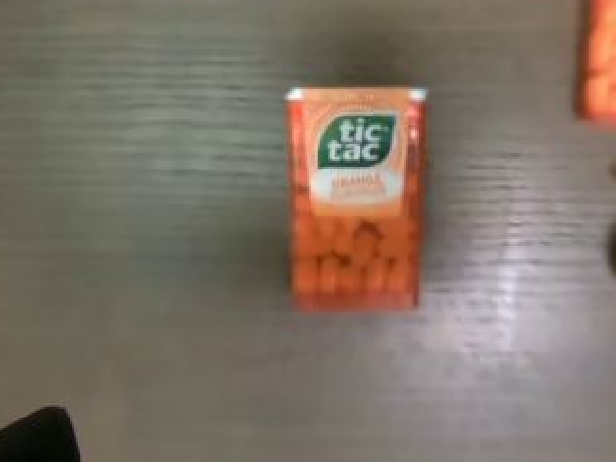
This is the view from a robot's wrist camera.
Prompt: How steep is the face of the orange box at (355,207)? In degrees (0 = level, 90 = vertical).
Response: 7 deg

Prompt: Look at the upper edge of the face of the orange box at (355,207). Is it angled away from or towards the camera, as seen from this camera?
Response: towards the camera

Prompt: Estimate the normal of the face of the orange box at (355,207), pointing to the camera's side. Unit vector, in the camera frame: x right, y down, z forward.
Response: x=-0.08, y=0.30, z=-0.95

